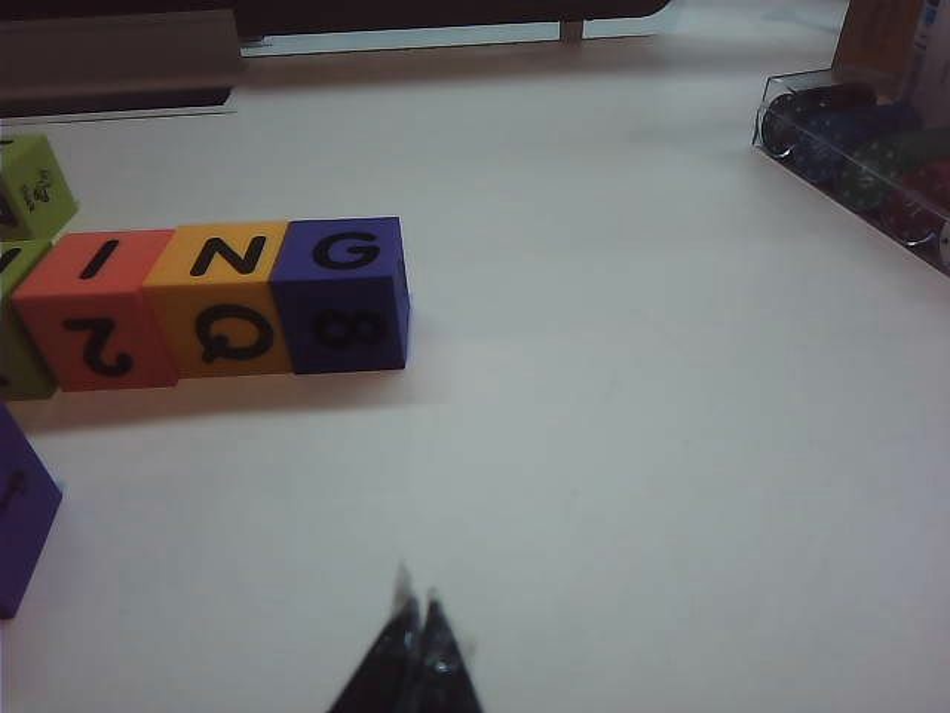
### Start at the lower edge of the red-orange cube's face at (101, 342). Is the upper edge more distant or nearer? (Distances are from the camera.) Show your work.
Normal (right, down, forward): (0.05, 0.63, -0.78)
Result: Nearer.

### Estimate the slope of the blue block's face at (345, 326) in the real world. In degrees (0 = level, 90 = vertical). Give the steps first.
Normal (right, down, forward): (0.05, 0.63, -0.78)
Up: (-0.03, -0.77, -0.64)
Result: 89 deg.

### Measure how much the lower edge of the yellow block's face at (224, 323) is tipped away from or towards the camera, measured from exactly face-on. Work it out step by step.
Normal (right, down, forward): (0.06, 0.63, -0.77)
Result: 38 deg away from the camera.

